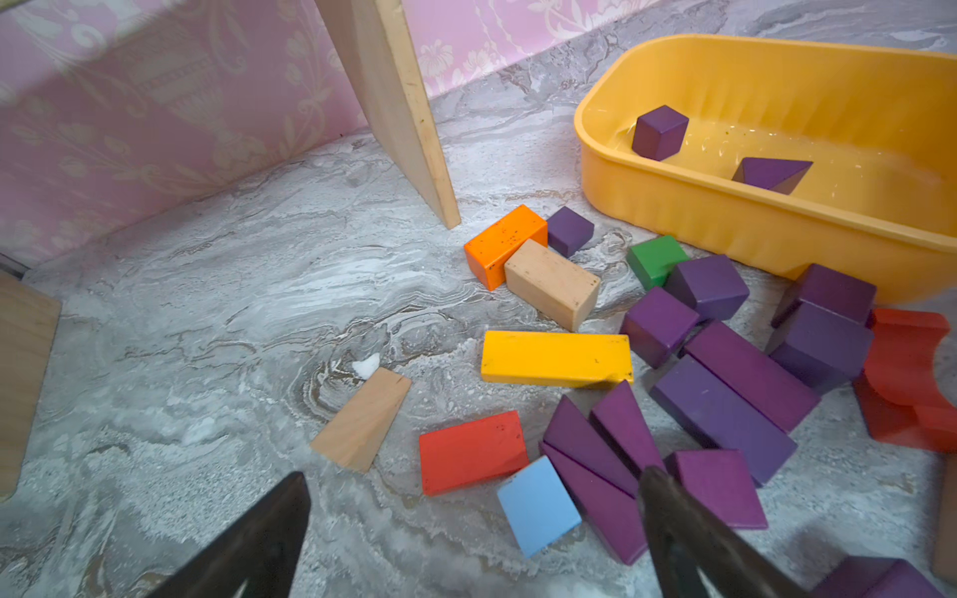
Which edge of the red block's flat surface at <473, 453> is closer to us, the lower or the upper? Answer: the lower edge
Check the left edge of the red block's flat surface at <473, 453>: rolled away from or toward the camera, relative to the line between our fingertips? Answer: away from the camera
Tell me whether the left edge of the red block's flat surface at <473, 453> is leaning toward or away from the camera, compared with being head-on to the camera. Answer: away from the camera
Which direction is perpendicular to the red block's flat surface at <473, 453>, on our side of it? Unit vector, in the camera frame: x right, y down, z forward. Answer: (-0.17, -0.52, -0.84)
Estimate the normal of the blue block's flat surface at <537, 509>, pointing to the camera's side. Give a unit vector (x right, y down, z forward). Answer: (-0.17, -0.54, -0.82)
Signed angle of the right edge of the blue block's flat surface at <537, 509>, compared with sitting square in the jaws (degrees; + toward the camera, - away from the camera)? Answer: 10
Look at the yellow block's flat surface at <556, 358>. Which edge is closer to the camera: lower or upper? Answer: the lower edge
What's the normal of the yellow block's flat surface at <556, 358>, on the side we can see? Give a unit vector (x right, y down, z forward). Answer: (-0.16, -0.53, -0.83)
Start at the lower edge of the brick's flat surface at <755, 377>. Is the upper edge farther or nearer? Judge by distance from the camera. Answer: farther
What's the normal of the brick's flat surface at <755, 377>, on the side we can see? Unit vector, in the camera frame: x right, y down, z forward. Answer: (-0.20, -0.53, -0.82)
